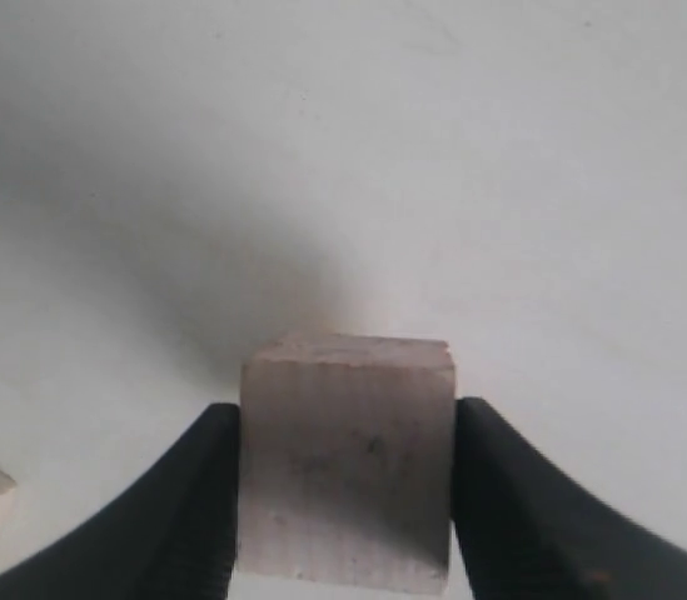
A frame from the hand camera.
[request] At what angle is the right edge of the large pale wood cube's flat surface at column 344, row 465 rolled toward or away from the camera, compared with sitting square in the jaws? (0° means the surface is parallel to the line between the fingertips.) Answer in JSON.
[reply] {"direction": "toward", "degrees": 8}
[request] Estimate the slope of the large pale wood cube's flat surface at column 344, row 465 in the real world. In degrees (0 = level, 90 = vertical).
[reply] 2°.
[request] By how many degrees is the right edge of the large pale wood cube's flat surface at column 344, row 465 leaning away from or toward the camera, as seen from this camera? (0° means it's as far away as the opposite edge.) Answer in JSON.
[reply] {"direction": "toward", "degrees": 7}
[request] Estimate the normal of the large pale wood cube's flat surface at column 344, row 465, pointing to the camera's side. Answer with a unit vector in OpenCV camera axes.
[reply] [-0.11, 0.06, -0.99]
